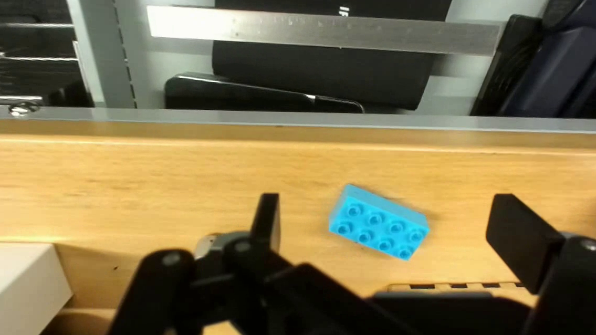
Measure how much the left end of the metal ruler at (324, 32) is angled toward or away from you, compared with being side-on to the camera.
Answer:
away by 5 degrees
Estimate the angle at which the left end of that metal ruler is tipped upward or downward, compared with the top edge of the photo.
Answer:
up by 4 degrees
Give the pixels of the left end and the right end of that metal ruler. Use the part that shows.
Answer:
(147, 21) and (500, 43)
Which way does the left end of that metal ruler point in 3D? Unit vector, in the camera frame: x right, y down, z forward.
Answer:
x=-0.99, y=-0.08, z=0.12
